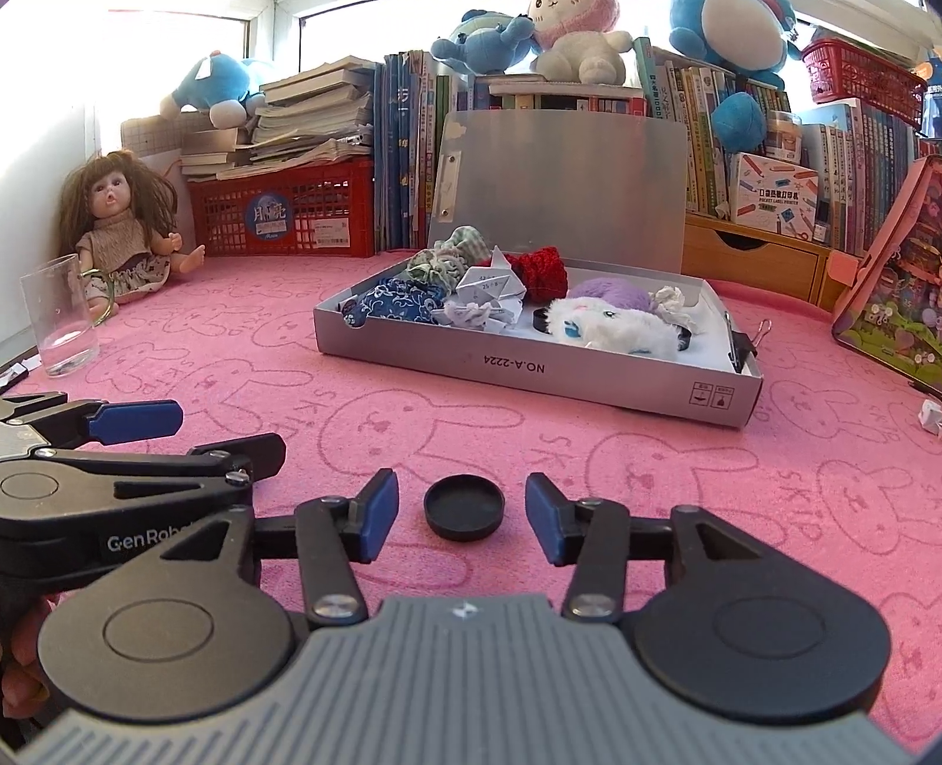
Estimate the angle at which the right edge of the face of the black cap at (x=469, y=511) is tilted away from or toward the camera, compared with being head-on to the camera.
4 degrees toward the camera

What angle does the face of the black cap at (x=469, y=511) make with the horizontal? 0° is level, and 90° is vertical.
51 degrees

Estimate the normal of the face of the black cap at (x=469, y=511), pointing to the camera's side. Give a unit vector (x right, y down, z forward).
x=-0.07, y=-0.17, z=-0.98

